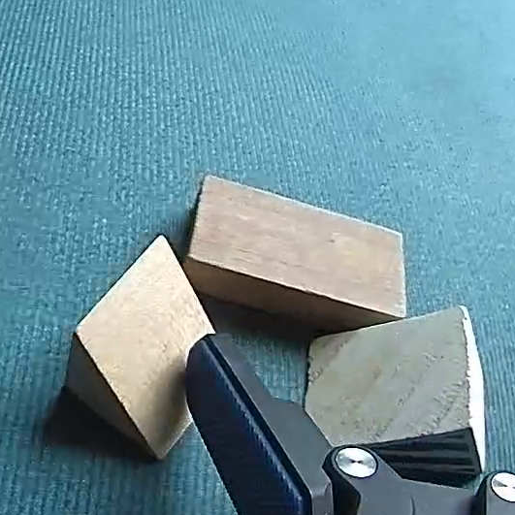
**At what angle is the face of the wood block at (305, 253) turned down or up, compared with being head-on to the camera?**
35 deg up

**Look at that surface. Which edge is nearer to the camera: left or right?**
left

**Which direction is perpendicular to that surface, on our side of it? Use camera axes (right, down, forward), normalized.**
(0.32, -0.52, -0.79)

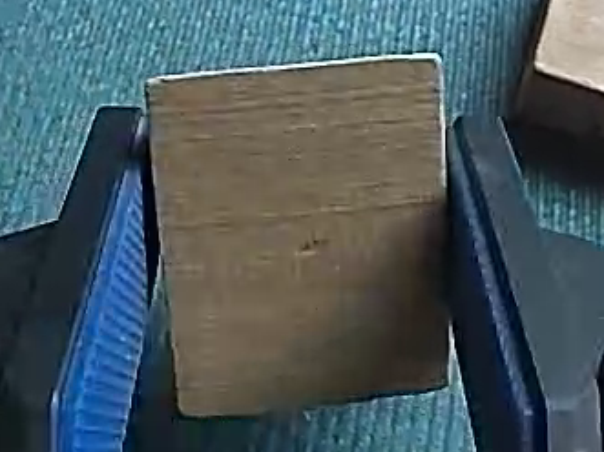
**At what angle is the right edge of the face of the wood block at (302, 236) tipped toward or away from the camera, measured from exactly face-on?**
4 deg away

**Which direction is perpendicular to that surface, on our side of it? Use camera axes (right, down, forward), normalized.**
(0.06, 0.28, -0.96)

